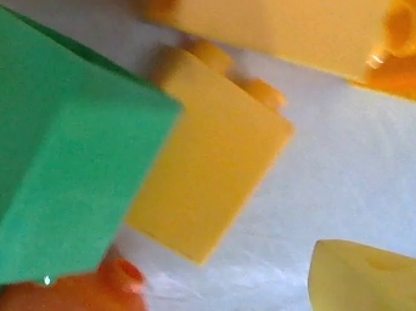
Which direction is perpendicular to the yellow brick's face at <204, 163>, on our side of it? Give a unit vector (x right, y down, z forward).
[0.30, 0.29, -0.91]
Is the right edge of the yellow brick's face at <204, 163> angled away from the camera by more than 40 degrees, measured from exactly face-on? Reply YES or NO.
NO
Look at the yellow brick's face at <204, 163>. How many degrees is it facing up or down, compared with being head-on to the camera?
19 degrees down
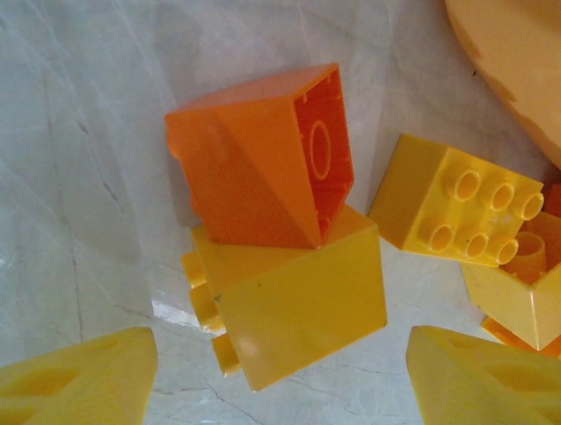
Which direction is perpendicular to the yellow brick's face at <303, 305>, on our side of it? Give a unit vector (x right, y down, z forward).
[0.35, 0.37, -0.86]
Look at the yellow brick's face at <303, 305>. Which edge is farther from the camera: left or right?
Right
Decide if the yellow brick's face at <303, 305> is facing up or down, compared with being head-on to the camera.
Down
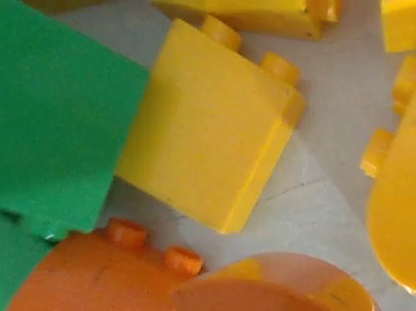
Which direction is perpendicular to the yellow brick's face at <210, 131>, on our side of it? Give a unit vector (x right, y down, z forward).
[-0.32, -0.09, -0.94]
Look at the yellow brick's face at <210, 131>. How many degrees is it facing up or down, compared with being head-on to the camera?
8 degrees up
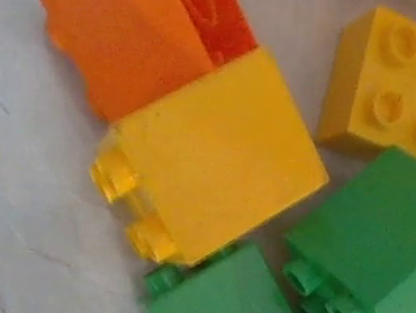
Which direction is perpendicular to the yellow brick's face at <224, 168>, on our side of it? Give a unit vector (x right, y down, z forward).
[0.26, -0.12, -0.96]
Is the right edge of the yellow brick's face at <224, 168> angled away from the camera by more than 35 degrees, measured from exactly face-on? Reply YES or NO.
NO
